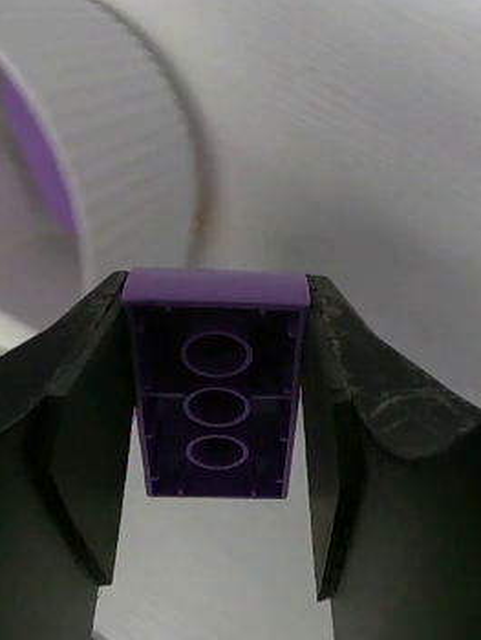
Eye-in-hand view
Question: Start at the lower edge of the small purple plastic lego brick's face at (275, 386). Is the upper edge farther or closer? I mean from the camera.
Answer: Closer

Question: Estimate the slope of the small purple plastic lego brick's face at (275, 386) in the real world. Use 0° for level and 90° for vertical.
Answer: 25 degrees

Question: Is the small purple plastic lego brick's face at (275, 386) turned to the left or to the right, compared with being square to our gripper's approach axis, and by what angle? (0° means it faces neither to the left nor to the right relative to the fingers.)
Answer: 0 degrees

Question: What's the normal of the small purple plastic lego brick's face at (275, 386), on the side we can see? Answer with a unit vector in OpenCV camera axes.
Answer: (-0.01, 0.67, -0.74)

